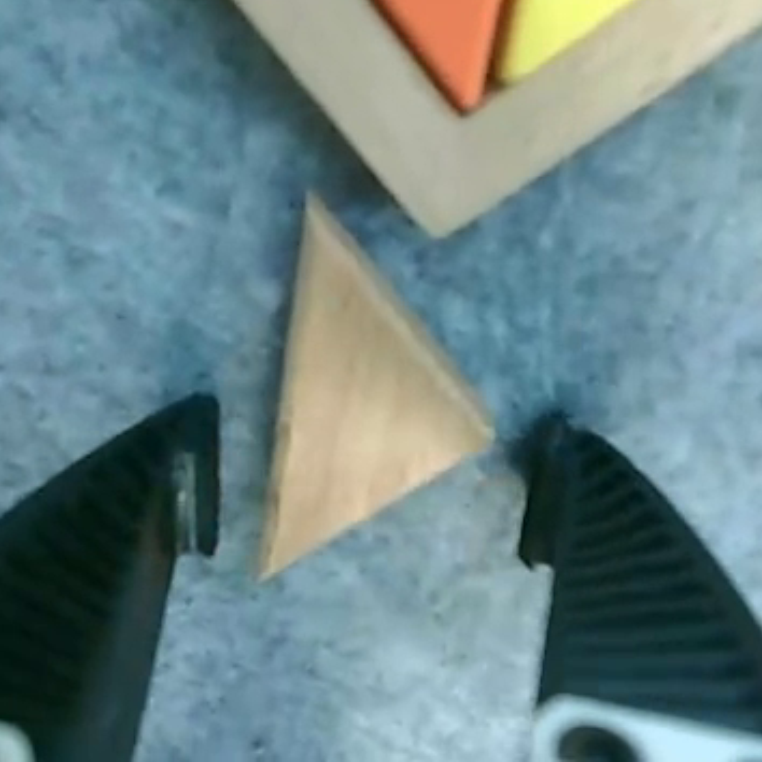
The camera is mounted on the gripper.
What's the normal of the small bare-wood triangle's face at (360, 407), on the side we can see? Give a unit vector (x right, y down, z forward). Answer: x=0.10, y=0.53, z=-0.84
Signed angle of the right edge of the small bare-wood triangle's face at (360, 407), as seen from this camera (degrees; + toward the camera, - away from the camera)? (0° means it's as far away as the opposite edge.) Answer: -5
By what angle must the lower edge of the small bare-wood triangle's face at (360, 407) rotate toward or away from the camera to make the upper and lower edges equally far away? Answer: turn it 34° toward the camera
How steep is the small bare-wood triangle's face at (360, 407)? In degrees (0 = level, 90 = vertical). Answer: 2°
